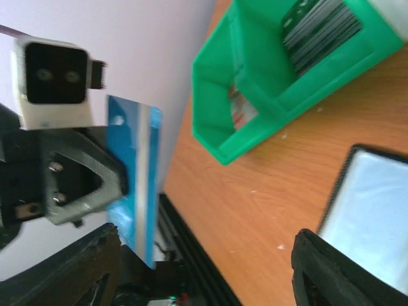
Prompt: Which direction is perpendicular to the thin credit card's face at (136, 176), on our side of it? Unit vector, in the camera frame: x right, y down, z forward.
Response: x=-0.71, y=0.12, z=-0.69

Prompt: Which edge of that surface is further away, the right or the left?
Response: Left

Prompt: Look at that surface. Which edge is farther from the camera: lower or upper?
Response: Lower

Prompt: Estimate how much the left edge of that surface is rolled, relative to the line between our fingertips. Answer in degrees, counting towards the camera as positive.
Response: -44

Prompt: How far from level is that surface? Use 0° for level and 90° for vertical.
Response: 25°

